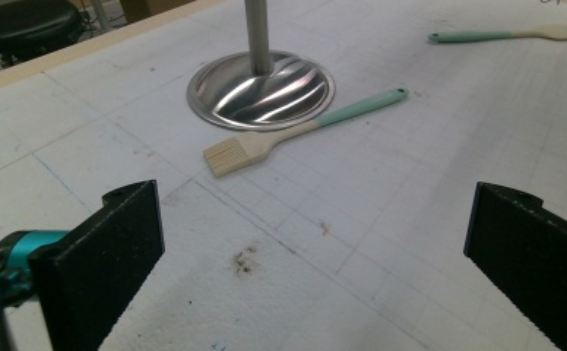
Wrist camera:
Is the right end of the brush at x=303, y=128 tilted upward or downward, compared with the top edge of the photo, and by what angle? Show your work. Ends: right x=407, y=91; left x=207, y=163
Result: 20° up
